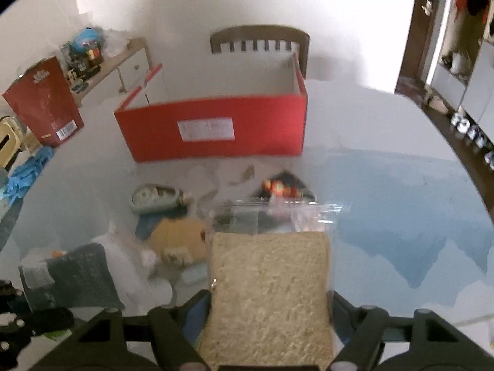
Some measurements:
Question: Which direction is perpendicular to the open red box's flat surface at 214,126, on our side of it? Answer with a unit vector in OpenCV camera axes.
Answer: [-0.07, 0.77, -0.64]

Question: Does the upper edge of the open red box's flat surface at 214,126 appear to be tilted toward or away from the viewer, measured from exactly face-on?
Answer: Toward.

